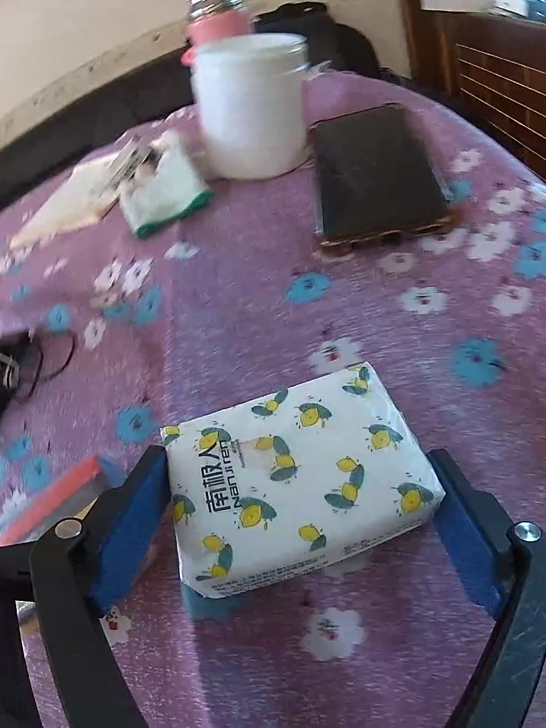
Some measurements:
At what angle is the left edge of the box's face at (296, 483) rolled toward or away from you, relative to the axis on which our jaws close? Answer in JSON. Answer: {"direction": "away", "degrees": 7}
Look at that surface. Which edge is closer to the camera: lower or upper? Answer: The lower edge.
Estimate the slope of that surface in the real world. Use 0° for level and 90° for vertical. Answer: 6°.
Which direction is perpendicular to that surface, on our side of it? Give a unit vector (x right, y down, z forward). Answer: [-0.17, -0.61, -0.78]
